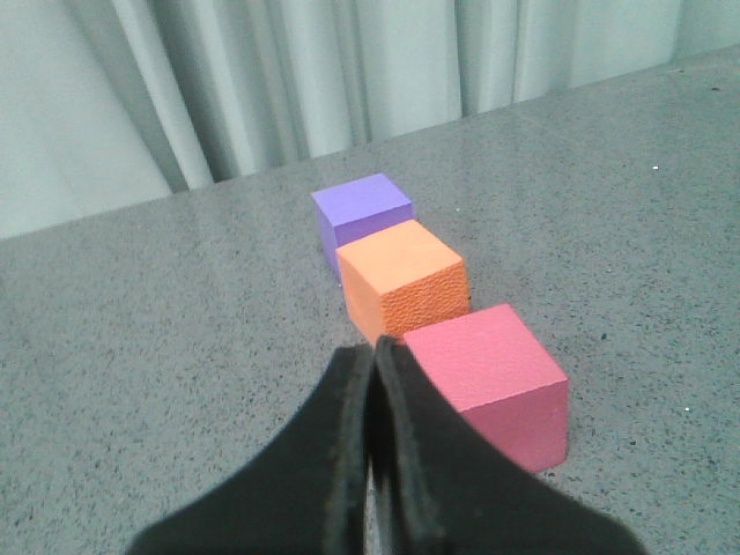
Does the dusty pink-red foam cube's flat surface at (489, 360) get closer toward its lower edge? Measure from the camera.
Yes
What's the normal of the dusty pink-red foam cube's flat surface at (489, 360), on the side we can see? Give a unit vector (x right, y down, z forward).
(-0.16, -0.80, -0.57)
